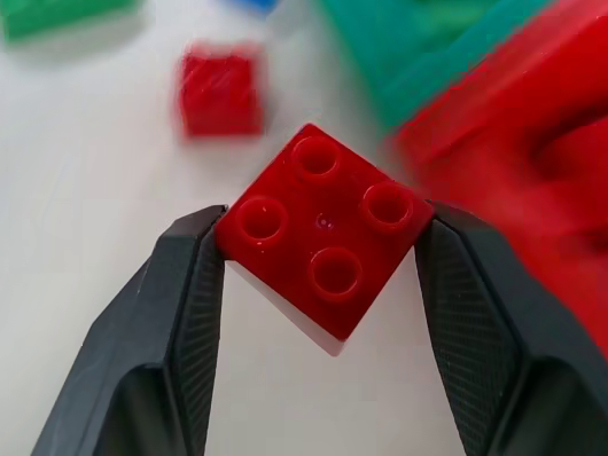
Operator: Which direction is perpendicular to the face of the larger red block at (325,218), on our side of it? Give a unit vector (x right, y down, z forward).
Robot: [-0.03, -0.21, -0.98]
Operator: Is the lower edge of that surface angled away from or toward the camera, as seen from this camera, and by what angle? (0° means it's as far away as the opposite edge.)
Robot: toward the camera by 13 deg
